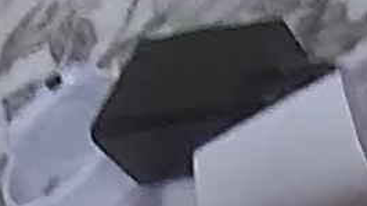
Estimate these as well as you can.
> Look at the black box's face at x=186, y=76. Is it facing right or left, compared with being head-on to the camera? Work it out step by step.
Normal (right, down, forward): (-0.51, -0.64, -0.58)
Result: left
